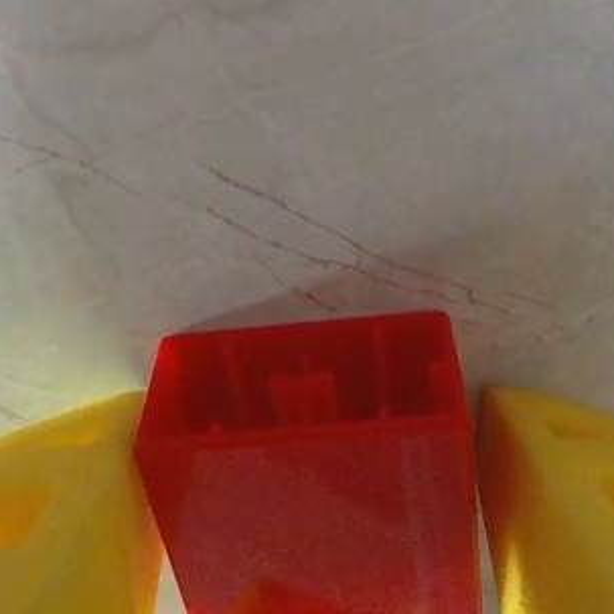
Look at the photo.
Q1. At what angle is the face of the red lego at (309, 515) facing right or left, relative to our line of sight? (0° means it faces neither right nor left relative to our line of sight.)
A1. Left by 1 degree.

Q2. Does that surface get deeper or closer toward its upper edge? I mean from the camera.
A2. Closer.

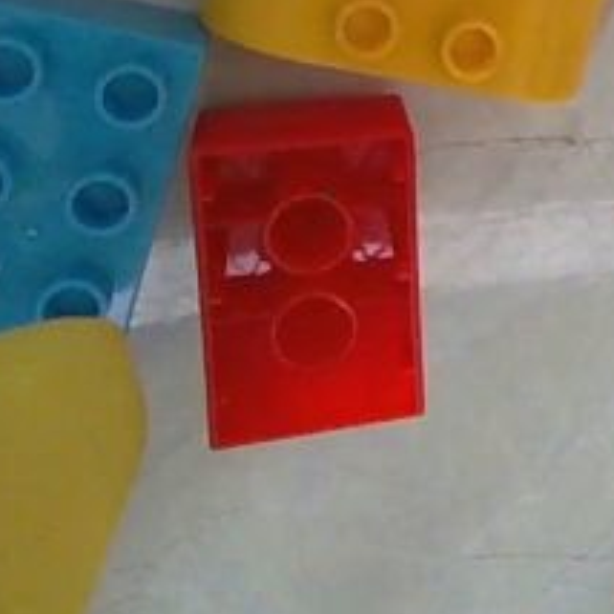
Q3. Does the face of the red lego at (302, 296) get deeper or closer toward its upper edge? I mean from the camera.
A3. Closer.

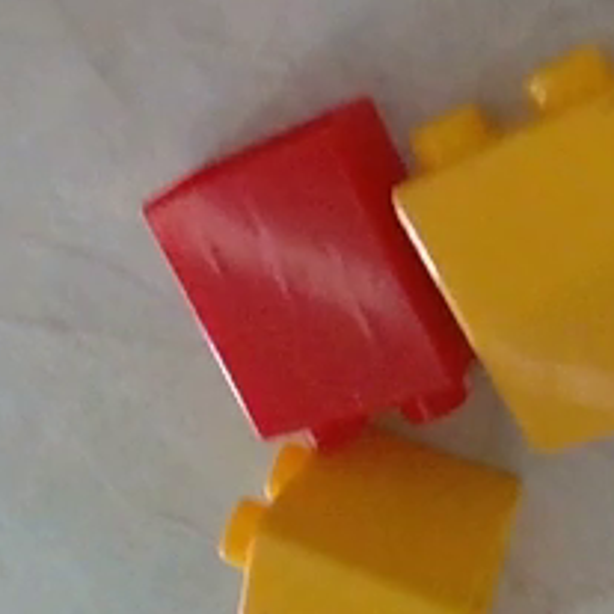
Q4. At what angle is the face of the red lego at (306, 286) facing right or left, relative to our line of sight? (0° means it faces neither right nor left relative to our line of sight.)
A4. Left by 24 degrees.

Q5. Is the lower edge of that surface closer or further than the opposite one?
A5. Further.

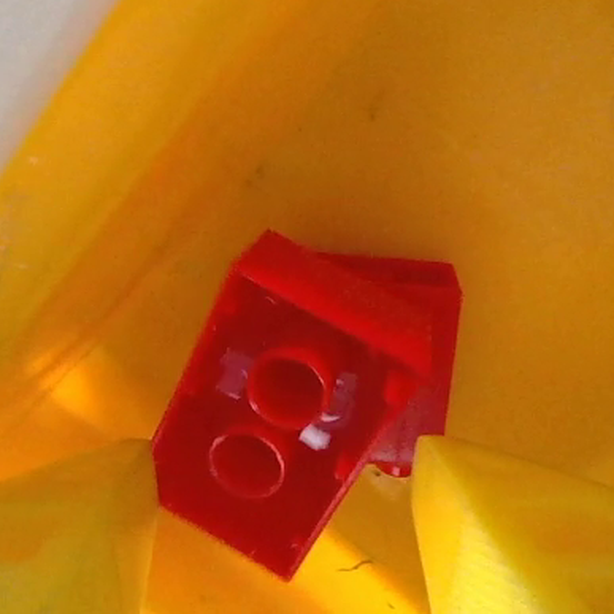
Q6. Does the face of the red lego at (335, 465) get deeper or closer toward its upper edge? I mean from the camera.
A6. Closer.

